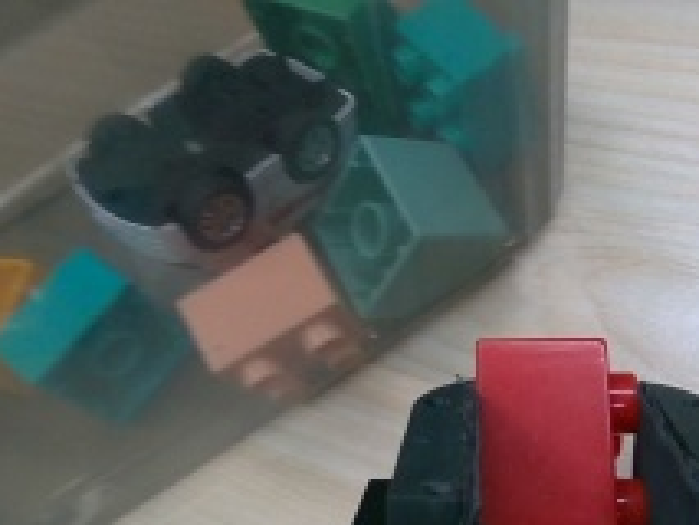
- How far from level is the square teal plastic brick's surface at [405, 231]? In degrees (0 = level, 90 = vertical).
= 86 degrees
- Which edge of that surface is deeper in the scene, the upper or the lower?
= Lower
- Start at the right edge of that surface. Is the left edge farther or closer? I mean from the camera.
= Closer
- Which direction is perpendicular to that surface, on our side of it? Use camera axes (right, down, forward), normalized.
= [0.46, 0.69, -0.56]
